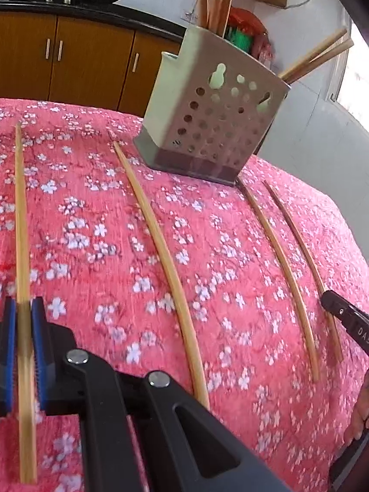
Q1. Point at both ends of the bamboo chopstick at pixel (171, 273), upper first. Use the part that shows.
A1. (113, 142) and (203, 411)

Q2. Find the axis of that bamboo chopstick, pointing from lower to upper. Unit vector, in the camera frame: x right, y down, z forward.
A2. x=-0.37, y=-0.80, z=0.48

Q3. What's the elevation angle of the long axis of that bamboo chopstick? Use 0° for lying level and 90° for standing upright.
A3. 0°.

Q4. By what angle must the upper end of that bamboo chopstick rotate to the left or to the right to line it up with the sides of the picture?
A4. Turn it right by 18°.

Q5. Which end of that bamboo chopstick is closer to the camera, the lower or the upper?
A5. Lower.

